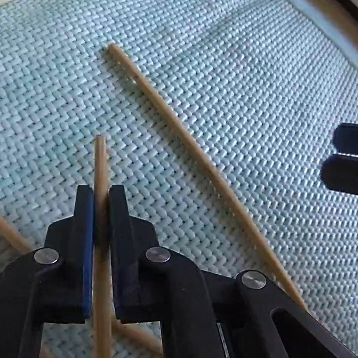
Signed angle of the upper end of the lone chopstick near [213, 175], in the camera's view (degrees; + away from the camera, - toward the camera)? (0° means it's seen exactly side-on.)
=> 1
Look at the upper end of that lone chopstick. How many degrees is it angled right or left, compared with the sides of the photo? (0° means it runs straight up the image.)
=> 36 degrees left
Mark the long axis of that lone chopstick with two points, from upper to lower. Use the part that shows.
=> [110, 43] and [304, 312]
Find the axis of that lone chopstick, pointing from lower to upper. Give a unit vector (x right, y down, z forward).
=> [-0.58, -0.81, 0.07]
